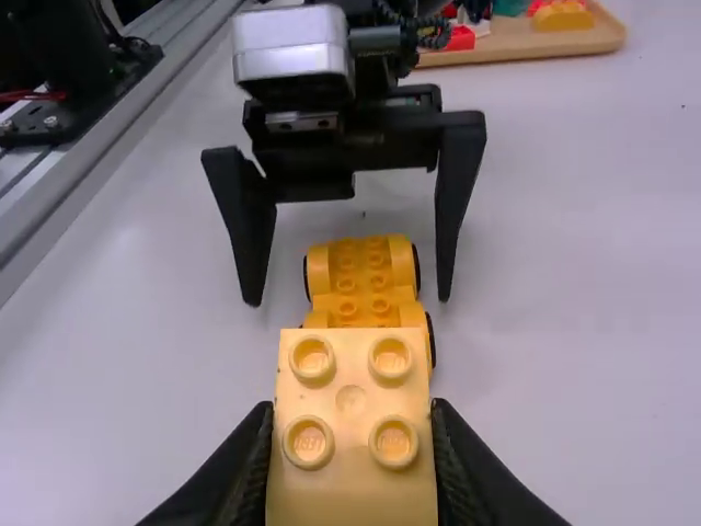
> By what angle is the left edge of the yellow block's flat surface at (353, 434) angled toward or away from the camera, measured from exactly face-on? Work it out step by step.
Normal (right, down, forward): (-0.03, -0.47, -0.88)
Result: away from the camera by 1°
